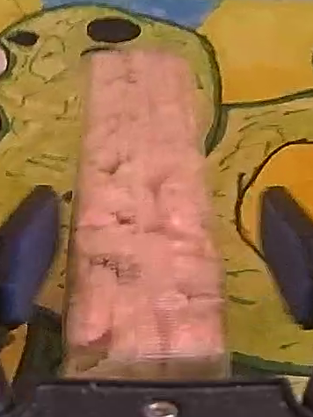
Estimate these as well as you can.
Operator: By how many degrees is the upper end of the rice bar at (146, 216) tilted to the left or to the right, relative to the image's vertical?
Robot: 4 degrees left.
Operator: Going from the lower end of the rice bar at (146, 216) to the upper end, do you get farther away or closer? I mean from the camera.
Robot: Farther away.
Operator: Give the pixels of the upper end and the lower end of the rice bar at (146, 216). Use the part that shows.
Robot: (136, 49) and (157, 381)
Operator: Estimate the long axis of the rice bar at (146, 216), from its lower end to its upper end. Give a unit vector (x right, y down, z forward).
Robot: [-0.05, -0.68, 0.73]
